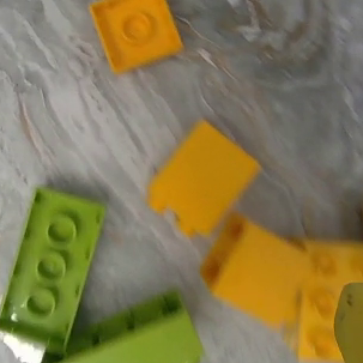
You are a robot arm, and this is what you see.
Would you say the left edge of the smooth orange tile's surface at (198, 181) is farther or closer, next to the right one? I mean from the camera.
closer
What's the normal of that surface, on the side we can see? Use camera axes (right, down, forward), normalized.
(0.11, 0.07, -0.99)
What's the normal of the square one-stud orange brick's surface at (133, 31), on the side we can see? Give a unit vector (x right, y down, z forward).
(0.09, 0.04, -1.00)
